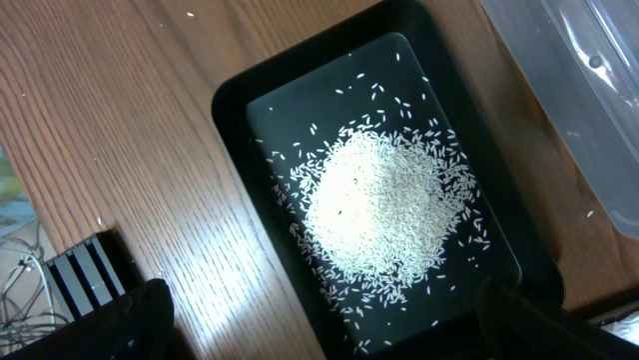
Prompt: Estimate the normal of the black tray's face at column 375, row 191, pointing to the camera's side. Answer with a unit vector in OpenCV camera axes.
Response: [-0.07, 0.01, -1.00]

